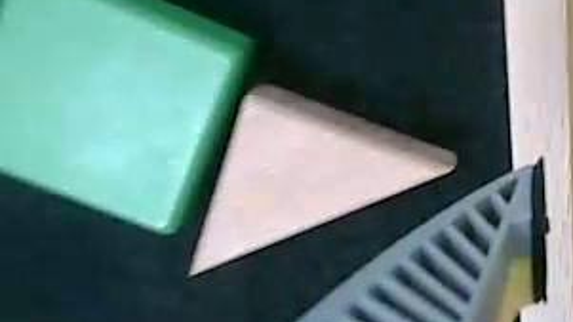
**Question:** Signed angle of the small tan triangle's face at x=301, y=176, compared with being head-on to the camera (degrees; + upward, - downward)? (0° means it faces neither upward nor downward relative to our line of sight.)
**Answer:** -27

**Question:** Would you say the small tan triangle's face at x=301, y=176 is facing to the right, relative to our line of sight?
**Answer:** No

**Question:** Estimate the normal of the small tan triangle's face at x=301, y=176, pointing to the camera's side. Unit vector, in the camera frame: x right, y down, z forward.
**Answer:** x=-0.27, y=0.43, z=-0.86

